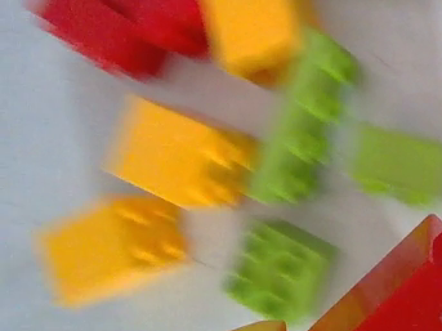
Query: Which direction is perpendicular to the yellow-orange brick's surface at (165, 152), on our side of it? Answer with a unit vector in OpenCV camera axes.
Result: (-0.55, -0.05, -0.84)
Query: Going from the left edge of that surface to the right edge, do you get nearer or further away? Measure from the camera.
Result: nearer
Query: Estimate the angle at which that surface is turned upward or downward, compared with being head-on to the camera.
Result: up by 5°
